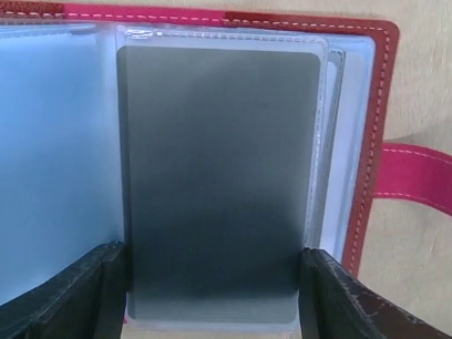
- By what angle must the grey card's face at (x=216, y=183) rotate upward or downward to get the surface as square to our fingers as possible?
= turn it down by 30°
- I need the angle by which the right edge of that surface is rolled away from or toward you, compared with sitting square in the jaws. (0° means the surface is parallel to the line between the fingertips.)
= away by 1°
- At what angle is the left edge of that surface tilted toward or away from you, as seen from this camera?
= away by 1°
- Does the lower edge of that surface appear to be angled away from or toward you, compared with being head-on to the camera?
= away
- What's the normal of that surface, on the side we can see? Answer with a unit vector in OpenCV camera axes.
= [0.01, 0.30, -0.95]
